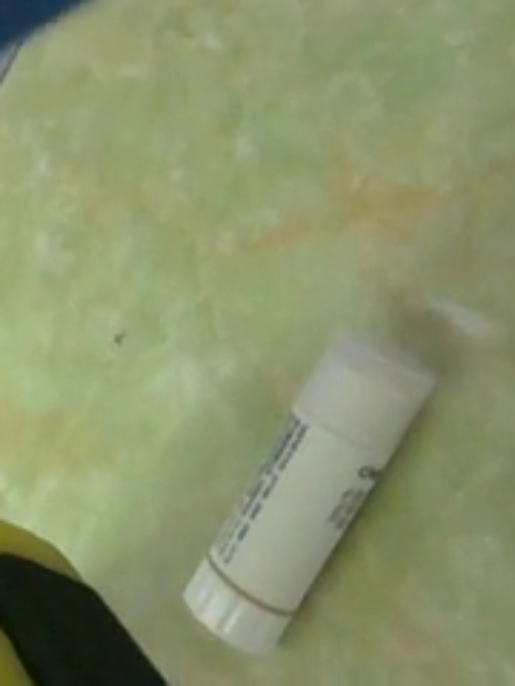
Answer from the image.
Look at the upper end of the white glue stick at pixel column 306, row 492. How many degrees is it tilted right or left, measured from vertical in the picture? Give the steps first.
Ends: upper column 392, row 347; lower column 220, row 638
Result: right by 31°
